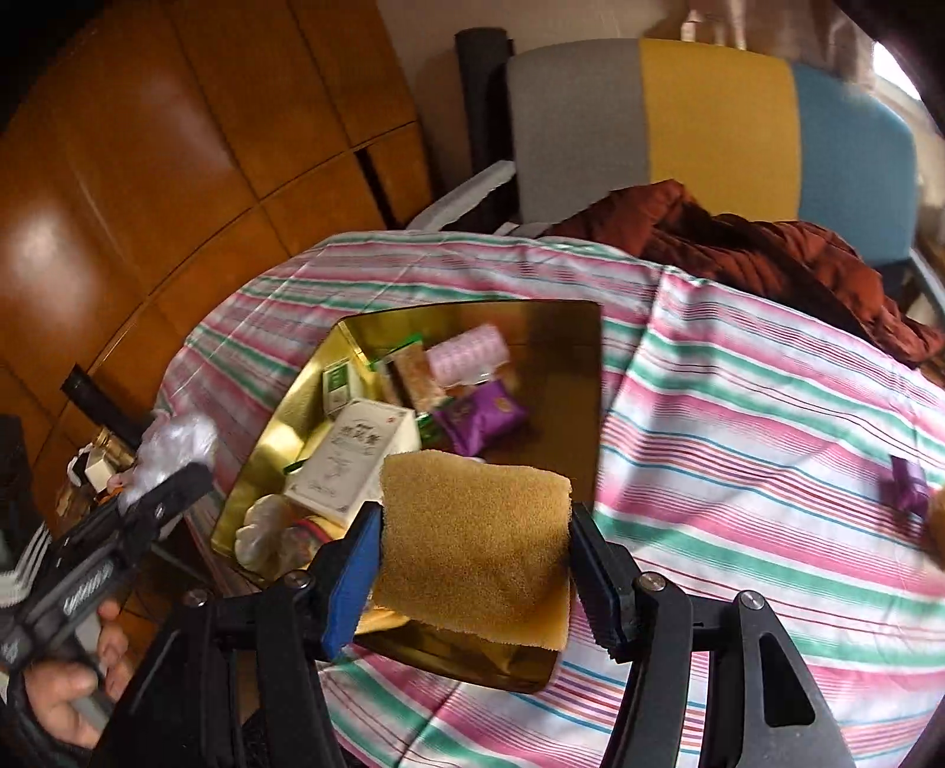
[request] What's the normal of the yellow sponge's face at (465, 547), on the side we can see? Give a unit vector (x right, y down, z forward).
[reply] (-0.09, -0.42, -0.90)
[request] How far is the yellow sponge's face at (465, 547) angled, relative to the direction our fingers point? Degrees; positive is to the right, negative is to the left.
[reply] -7
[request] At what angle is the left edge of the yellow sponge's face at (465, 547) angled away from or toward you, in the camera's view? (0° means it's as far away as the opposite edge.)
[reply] Away by 6°
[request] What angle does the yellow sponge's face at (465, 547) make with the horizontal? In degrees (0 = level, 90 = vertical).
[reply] 20°
